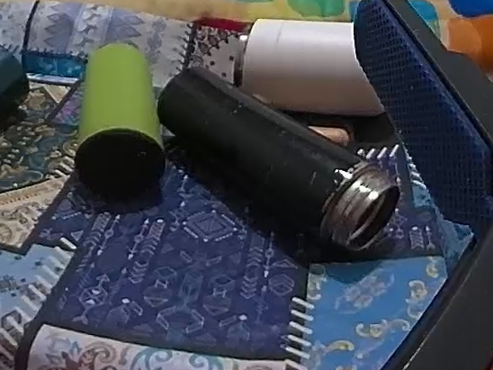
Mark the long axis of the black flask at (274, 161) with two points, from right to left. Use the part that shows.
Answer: (386, 228) and (165, 86)
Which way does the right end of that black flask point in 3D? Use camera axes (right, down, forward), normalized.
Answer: (0.65, 0.52, -0.55)
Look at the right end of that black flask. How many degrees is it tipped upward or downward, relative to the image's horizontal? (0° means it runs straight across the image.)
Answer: downward by 33°
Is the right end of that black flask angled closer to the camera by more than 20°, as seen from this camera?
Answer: yes
